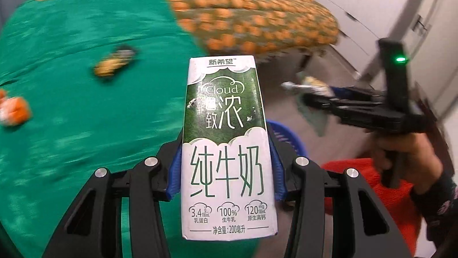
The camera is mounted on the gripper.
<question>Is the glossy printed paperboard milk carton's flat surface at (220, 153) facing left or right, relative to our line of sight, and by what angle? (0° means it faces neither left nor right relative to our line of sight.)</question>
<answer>left by 2 deg</answer>
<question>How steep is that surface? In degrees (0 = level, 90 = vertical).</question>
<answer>16 deg</answer>
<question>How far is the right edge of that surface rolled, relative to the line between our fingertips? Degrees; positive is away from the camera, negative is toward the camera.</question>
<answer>-1</answer>
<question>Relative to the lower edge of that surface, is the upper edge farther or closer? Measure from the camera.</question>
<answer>farther</answer>
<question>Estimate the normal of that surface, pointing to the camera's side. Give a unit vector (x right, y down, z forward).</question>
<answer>x=0.01, y=-0.36, z=-0.93</answer>
